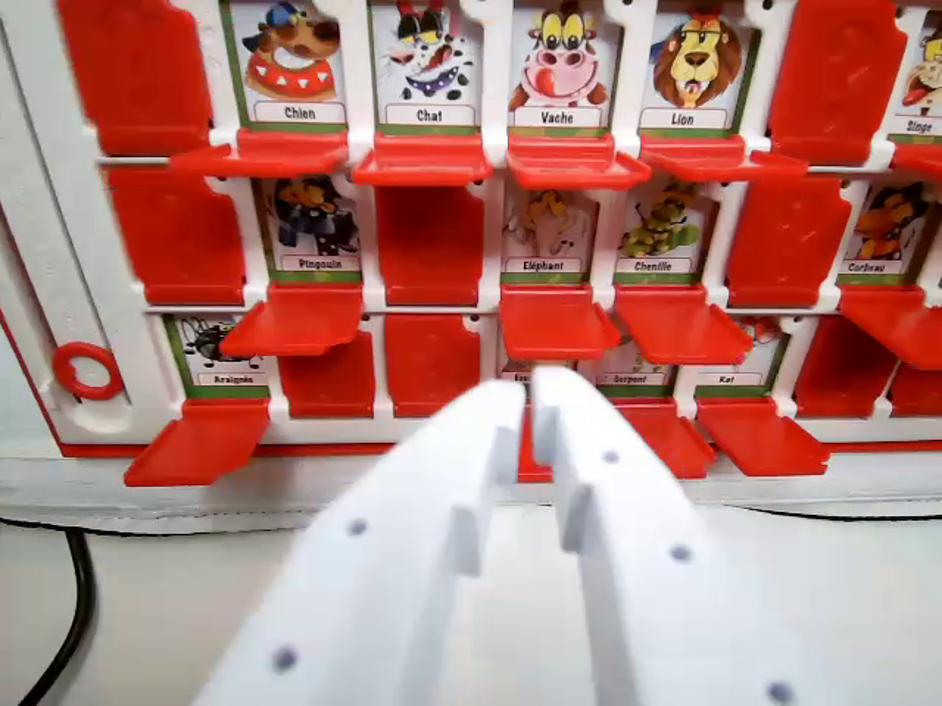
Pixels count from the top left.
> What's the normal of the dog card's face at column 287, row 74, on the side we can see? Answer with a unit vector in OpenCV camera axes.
[0.03, 0.53, -0.85]
